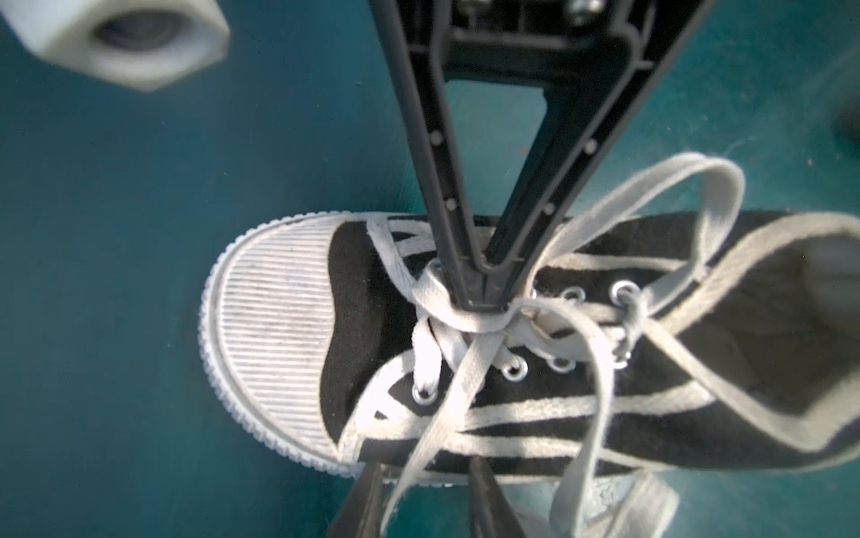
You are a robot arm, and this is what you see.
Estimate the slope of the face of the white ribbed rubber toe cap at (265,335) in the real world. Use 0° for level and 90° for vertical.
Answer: 4°
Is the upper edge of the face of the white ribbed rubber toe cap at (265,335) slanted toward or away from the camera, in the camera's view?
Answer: away
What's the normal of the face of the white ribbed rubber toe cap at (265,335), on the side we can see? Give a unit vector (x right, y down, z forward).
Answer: x=0.06, y=-0.31, z=-0.95
